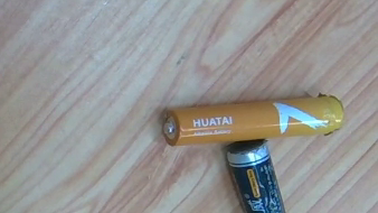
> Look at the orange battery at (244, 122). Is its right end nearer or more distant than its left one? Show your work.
Ends: right (343, 112); left (162, 131)
Axis, left to right (right, down, forward): x=0.90, y=-0.08, z=0.43
Result: more distant
